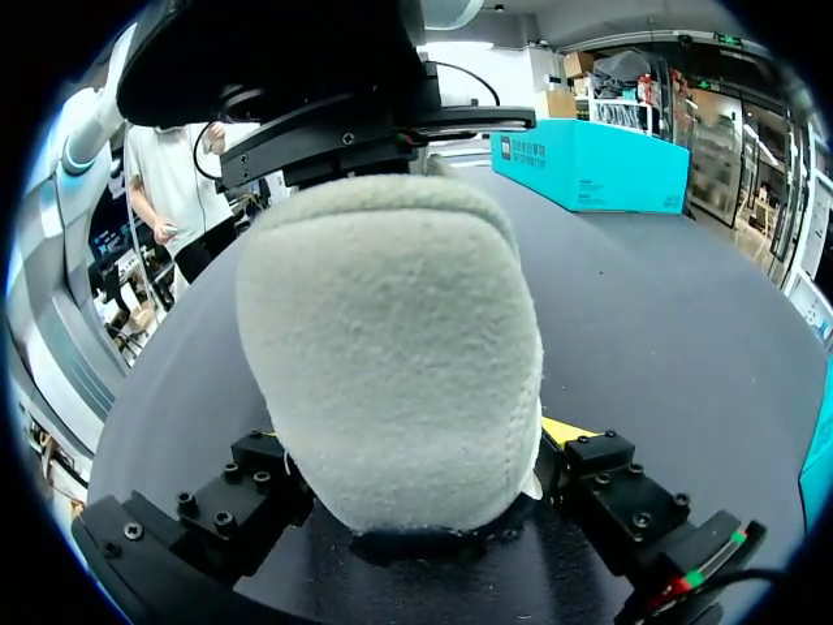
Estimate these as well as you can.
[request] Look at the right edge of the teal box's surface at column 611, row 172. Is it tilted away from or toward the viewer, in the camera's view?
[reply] Away.
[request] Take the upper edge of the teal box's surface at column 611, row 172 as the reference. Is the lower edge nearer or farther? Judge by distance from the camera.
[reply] Farther.
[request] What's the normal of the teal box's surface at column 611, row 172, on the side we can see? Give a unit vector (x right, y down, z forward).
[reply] [0.07, 0.62, -0.78]
